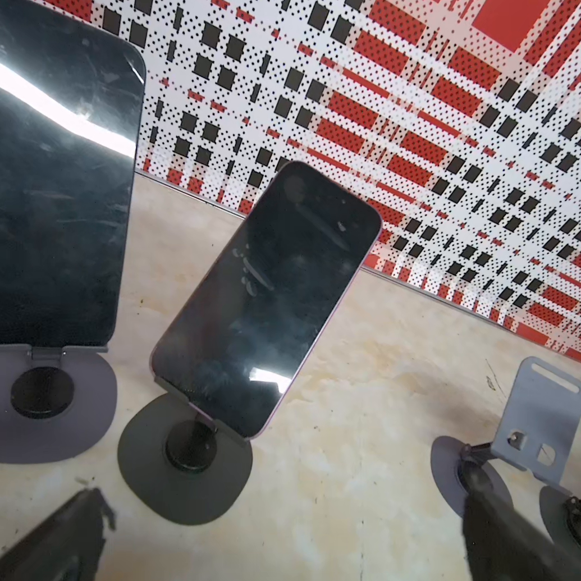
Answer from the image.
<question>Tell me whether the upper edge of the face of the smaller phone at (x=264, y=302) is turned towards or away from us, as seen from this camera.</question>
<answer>away from us</answer>
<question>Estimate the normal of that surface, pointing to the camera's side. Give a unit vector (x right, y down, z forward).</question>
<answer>[0.09, -0.24, -0.97]</answer>
